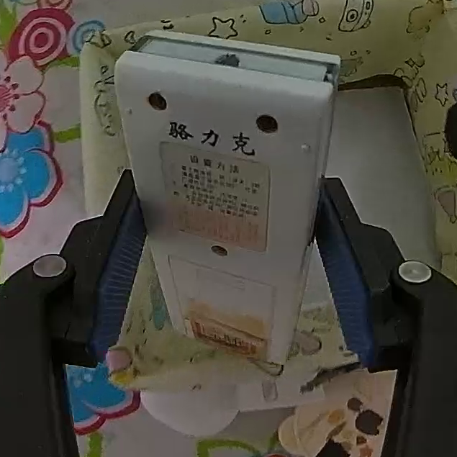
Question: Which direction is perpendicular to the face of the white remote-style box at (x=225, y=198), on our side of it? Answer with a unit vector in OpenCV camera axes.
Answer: [-0.31, 0.73, -0.61]

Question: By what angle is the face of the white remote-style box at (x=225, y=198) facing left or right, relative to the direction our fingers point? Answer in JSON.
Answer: {"direction": "left", "degrees": 19}

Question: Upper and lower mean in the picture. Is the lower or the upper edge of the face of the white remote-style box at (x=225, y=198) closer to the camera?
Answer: upper

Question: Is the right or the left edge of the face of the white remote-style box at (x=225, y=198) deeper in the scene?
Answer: left

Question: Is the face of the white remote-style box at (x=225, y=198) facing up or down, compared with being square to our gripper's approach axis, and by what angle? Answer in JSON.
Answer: {"direction": "down", "degrees": 14}

